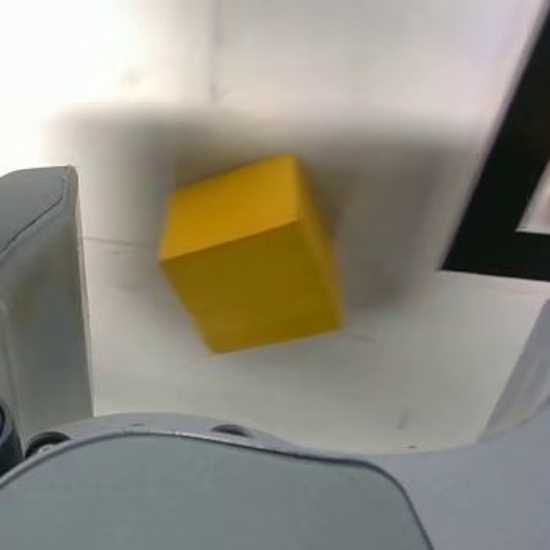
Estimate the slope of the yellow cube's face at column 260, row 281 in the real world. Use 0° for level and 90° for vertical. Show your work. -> Normal (right, down, forward): [0.02, 0.66, -0.75]
Up: [0.02, 0.63, -0.77]
Result: 2°
